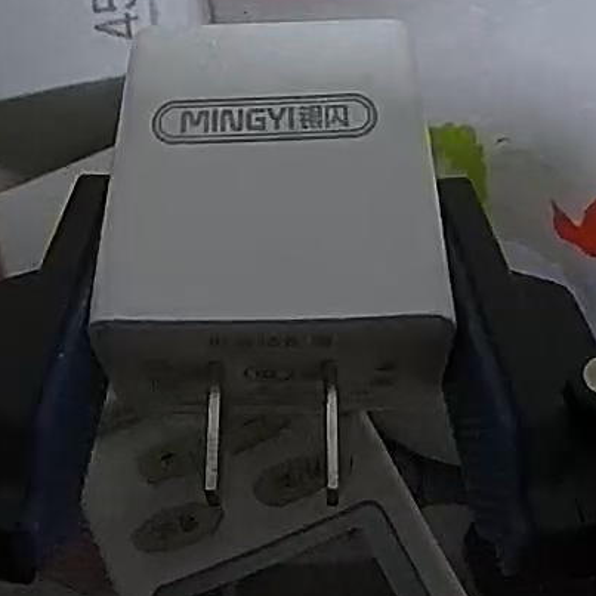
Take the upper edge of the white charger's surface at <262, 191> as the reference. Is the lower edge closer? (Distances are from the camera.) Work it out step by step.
Normal (right, down, forward): (-0.03, -0.42, -0.91)
Result: Yes.
